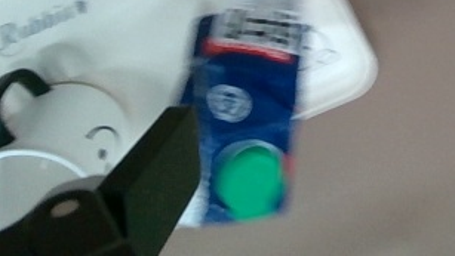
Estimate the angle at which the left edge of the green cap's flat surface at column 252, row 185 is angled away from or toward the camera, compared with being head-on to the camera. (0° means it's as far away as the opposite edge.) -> 0 deg
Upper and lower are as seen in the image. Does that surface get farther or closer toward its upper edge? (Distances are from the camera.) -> closer
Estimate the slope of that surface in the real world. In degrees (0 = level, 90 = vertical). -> 18 deg
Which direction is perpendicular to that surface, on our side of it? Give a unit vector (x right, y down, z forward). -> (-0.04, 0.40, -0.92)
